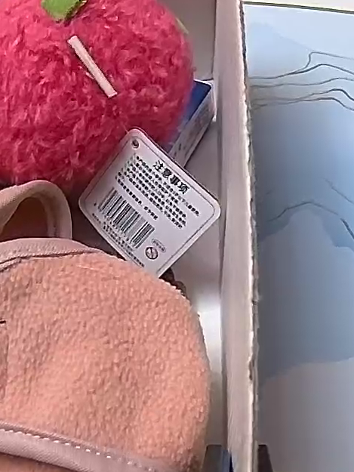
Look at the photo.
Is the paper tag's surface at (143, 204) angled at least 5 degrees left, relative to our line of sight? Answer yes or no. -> Yes
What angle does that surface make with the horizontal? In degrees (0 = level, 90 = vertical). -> 37 degrees
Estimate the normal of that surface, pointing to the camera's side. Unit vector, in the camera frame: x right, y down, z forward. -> (-0.41, 0.00, -0.91)
